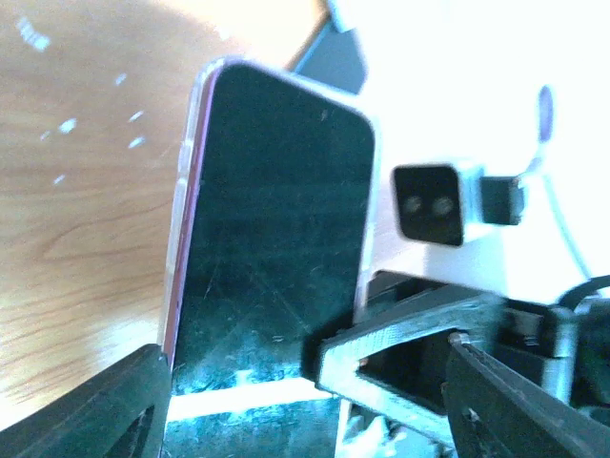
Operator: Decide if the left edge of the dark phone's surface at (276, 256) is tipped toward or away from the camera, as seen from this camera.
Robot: toward
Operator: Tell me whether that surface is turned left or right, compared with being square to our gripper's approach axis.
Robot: right
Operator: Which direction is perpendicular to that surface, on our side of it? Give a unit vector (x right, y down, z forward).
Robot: [0.54, 0.05, -0.84]
